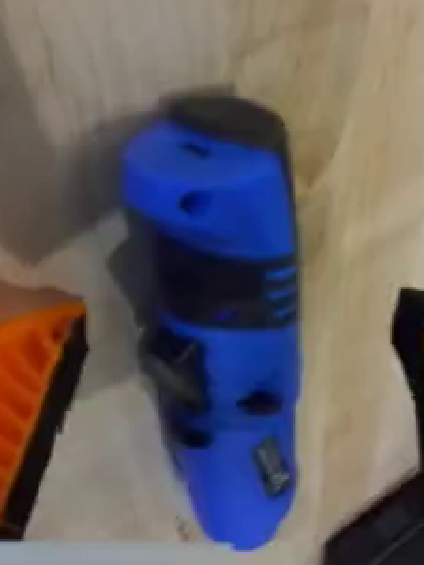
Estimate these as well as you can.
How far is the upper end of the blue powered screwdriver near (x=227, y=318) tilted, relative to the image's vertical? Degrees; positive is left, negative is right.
4
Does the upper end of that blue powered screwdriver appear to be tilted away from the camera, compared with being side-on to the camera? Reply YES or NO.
NO
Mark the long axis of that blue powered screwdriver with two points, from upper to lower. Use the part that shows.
(x=213, y=94) and (x=242, y=549)
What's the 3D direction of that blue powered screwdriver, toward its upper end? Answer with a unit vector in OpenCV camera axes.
x=-0.06, y=-0.75, z=-0.66
